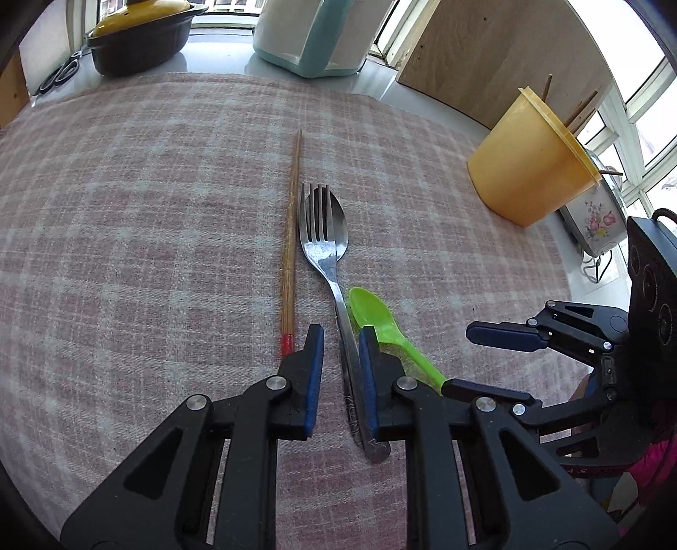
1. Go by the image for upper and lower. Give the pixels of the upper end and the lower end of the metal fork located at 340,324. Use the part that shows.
309,182 and 374,463
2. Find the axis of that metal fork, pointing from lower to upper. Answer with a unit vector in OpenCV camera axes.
[-0.22, -0.94, 0.28]
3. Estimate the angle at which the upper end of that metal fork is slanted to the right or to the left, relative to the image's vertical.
To the left by 13°
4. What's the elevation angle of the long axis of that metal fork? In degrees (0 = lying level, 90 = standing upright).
2°
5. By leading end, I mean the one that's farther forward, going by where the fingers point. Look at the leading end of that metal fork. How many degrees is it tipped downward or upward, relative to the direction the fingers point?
Upward by 56°
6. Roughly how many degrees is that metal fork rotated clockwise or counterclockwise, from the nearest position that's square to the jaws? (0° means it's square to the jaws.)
Counterclockwise by 15°
